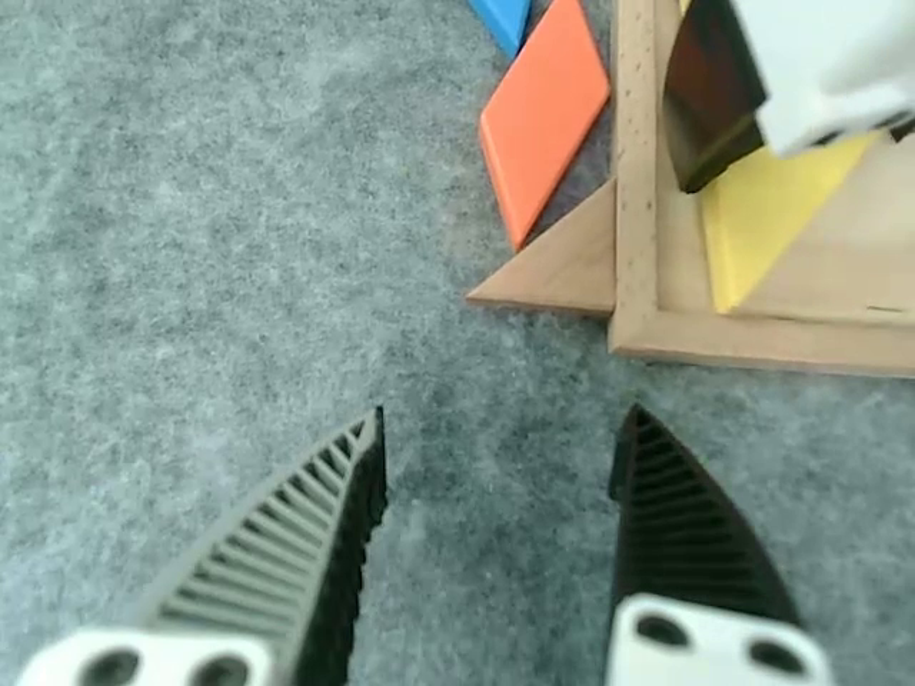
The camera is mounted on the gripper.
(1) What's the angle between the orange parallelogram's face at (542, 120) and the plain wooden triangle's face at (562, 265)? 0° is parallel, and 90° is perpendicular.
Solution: 3°
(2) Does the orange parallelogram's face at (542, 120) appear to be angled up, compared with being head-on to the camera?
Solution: yes
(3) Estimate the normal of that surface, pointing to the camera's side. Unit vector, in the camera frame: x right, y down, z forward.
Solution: (0.00, -0.15, -0.99)
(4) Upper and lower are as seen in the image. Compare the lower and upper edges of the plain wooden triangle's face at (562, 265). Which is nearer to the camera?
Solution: the lower edge
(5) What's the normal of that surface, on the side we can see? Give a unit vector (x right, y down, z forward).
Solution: (0.04, -0.18, -0.98)
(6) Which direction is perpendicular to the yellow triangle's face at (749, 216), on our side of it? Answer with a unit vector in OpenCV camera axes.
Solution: (-0.98, 0.09, -0.20)
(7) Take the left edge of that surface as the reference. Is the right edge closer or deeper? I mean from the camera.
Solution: closer
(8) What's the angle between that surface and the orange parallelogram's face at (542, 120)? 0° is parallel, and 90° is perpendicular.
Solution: 80°
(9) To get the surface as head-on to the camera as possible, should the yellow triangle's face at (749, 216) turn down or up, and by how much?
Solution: turn it up by 2°
